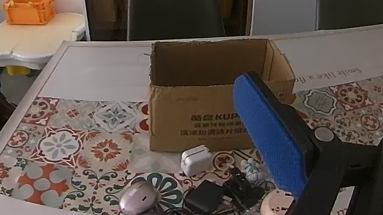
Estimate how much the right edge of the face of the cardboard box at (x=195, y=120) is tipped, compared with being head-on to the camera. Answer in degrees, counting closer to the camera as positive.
-2
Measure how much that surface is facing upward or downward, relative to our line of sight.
44° down
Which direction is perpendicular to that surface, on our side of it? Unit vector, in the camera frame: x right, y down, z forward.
(0.01, 0.66, -0.75)
